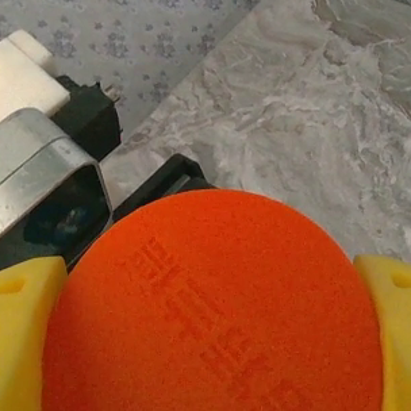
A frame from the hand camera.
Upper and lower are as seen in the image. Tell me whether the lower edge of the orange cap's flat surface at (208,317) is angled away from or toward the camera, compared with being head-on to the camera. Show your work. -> Normal (right, down, forward): (-0.02, -0.35, -0.94)
Result: Toward
